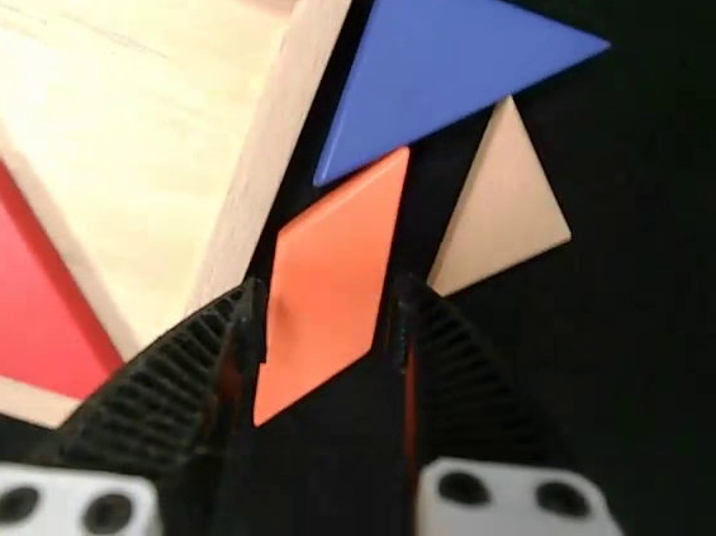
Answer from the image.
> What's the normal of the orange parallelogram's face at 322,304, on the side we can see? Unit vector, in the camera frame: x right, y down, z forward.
(0.15, 0.32, -0.94)
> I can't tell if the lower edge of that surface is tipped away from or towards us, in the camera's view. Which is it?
away from us
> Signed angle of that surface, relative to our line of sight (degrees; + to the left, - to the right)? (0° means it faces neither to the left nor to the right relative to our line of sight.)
-6
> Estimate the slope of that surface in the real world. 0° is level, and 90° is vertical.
2 degrees
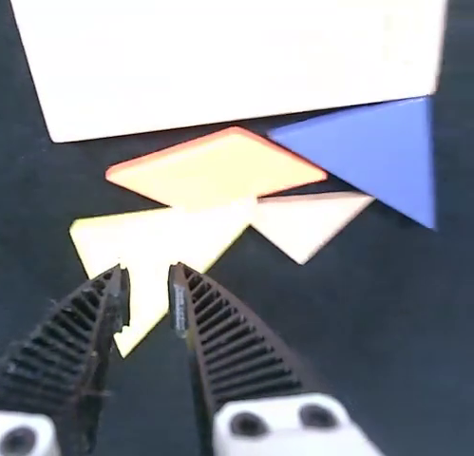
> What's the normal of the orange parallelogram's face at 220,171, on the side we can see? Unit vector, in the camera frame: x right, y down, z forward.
(0.13, 0.52, -0.84)
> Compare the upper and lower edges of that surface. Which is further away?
the lower edge
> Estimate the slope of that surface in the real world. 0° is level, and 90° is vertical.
3 degrees
